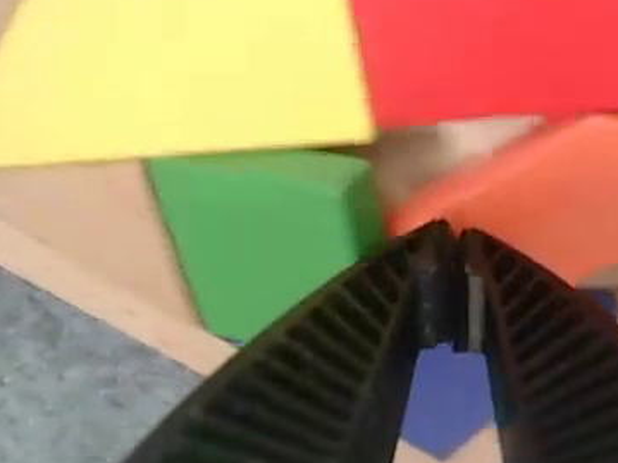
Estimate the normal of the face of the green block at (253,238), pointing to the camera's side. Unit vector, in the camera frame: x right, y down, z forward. [-0.49, 0.57, -0.66]
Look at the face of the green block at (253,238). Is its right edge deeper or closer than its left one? Closer
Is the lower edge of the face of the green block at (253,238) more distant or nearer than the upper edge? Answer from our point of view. More distant
